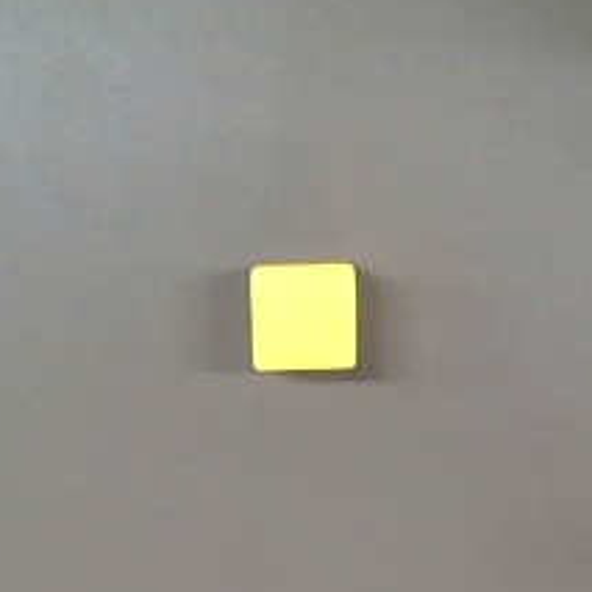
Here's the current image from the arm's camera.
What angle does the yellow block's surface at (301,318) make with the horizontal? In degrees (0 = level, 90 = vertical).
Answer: 1°.
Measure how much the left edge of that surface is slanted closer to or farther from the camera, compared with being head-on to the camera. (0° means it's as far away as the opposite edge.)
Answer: 4° farther from the camera.
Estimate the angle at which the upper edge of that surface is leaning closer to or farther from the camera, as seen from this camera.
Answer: 3° closer to the camera.
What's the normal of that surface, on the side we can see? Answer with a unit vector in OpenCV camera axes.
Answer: [-0.07, 0.04, -1.00]
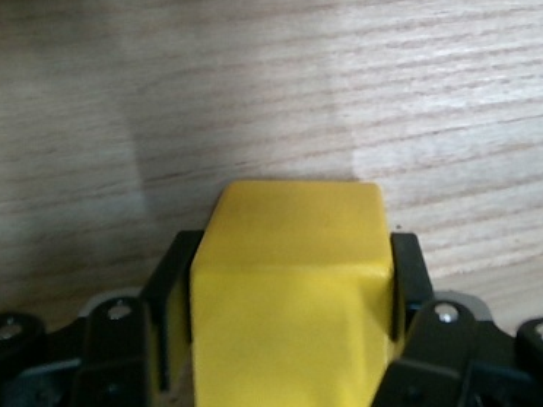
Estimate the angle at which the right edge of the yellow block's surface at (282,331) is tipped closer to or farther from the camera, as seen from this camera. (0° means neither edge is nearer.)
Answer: 3° closer to the camera.
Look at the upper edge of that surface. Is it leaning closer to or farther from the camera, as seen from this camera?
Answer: Closer to the camera.
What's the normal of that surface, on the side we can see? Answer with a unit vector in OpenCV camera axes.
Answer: [-0.07, 0.40, -0.91]
